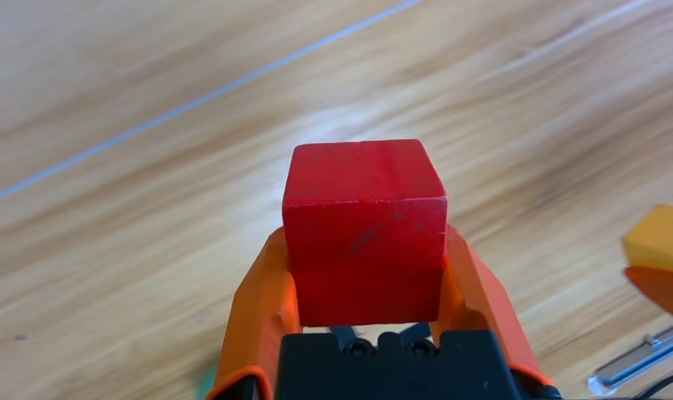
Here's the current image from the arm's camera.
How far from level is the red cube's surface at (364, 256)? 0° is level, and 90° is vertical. 17 degrees
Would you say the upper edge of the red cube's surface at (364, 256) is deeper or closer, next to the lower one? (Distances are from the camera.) closer
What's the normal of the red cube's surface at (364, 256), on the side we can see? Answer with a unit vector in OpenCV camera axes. x=0.01, y=0.46, z=-0.89
